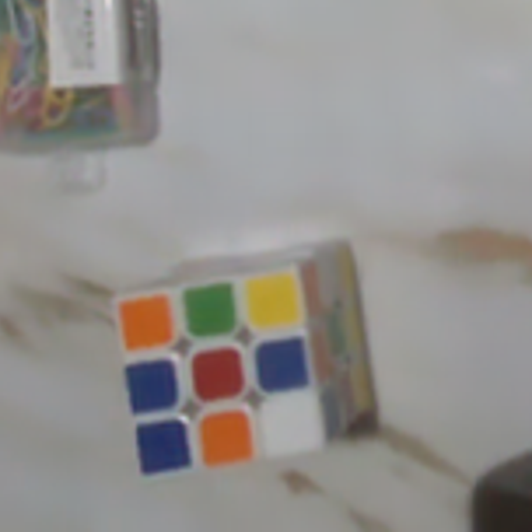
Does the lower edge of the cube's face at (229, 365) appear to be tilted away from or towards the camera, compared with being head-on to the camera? Away from the camera.
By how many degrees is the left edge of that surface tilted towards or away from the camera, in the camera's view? Away from the camera by 17°.
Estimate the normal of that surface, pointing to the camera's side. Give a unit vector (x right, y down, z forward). [-0.28, 0.13, -0.95]
